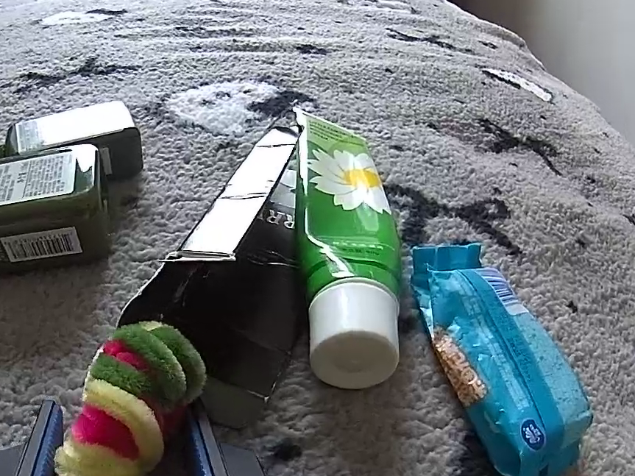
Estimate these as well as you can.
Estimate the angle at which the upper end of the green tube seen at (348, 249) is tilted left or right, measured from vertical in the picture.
6° left.
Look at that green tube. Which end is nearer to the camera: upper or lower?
Lower.
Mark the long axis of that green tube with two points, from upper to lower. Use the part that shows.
(325, 112) and (356, 388)
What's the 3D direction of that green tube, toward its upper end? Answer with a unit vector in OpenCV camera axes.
x=-0.01, y=-0.57, z=0.82
